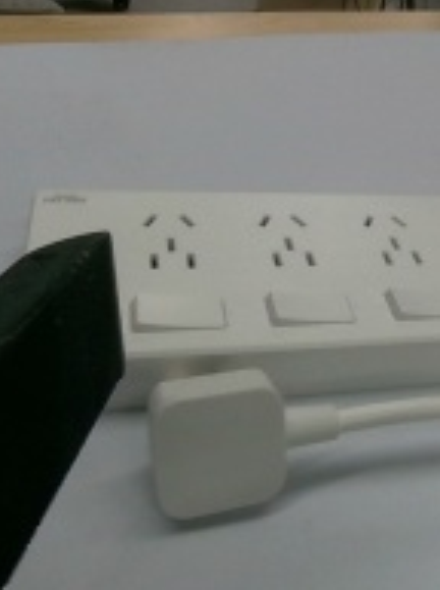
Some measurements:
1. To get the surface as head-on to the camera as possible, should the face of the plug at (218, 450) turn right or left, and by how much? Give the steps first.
Normal (right, down, forward): [0.15, 0.34, -0.93]
Result: Turn it 11° left
